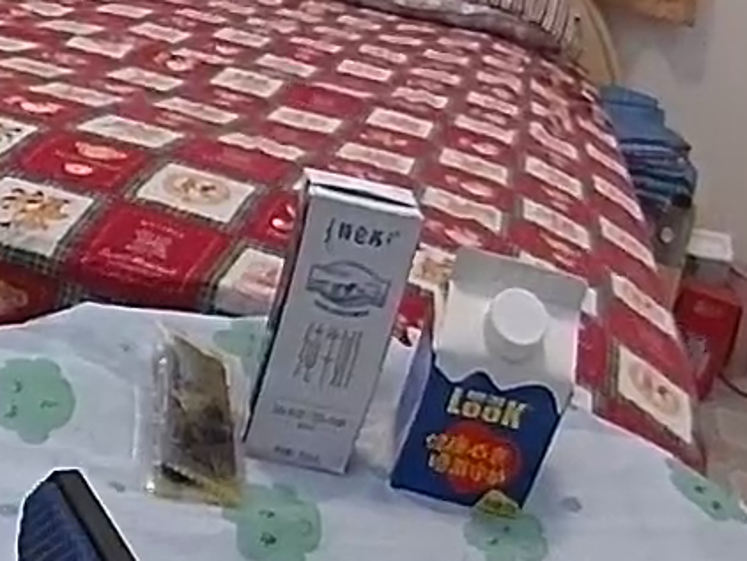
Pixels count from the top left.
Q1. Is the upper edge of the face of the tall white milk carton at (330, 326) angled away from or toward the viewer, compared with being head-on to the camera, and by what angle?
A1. Toward the viewer by 24 deg.

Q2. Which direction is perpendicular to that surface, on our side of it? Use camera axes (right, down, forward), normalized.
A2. [0.13, 0.37, -0.92]

